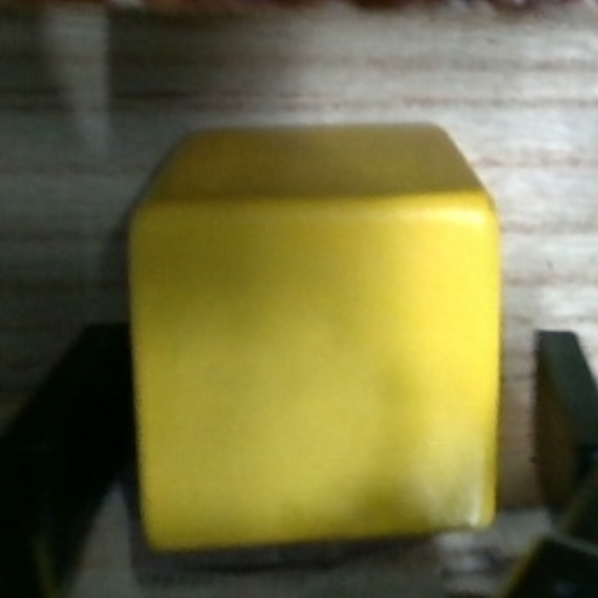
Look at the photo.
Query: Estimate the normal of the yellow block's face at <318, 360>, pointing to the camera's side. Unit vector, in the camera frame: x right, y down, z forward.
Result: x=0.02, y=0.33, z=-0.94
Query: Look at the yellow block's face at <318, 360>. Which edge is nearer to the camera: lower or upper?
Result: upper
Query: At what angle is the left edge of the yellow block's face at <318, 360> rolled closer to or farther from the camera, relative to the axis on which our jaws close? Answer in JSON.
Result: {"direction": "closer", "degrees": 7}
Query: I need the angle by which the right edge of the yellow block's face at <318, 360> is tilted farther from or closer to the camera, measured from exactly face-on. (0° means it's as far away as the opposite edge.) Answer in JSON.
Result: {"direction": "farther", "degrees": 3}
